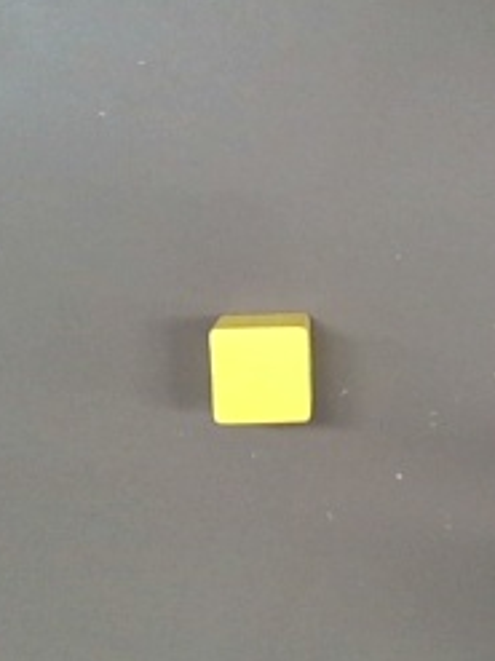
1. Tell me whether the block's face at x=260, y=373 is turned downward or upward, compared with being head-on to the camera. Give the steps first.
Normal (right, down, forward): [-0.04, 0.13, -0.99]
Result: Down
